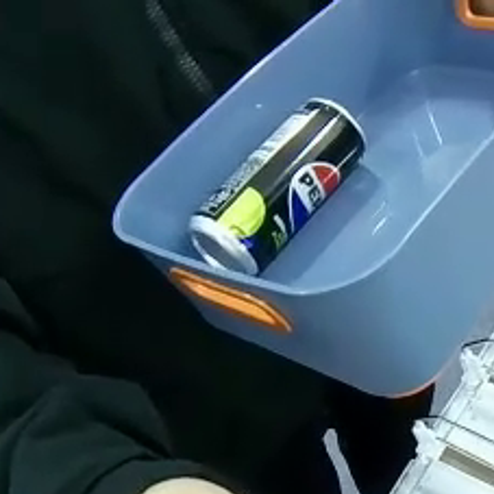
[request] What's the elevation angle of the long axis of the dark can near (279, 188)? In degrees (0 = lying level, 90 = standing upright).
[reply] 2°
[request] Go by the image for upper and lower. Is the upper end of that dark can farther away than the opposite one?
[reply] Yes
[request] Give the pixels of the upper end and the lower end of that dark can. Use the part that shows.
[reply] (351, 116) and (210, 264)
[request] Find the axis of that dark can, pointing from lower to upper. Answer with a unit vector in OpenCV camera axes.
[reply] x=0.62, y=-0.70, z=0.34
